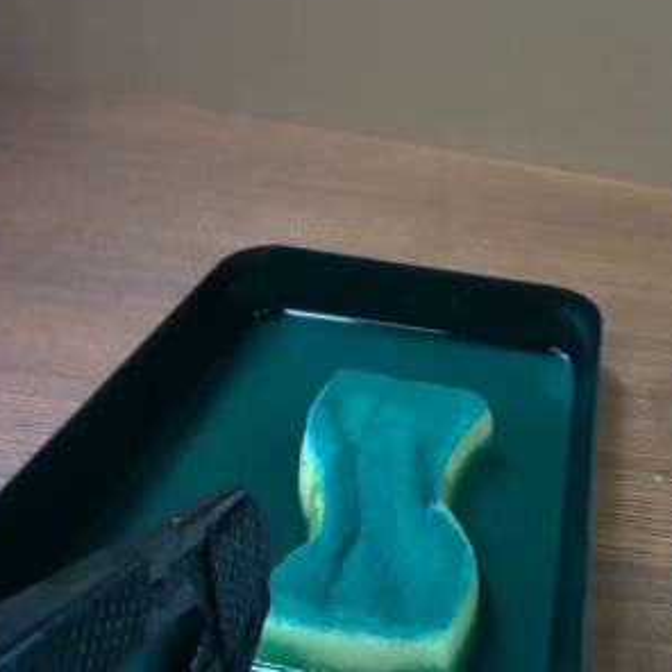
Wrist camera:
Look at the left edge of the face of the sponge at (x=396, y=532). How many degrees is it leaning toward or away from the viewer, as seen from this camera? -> 0°
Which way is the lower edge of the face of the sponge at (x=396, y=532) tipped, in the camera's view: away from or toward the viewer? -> toward
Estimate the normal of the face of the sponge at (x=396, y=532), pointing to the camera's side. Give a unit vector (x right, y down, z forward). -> x=-0.02, y=-0.79, z=-0.61
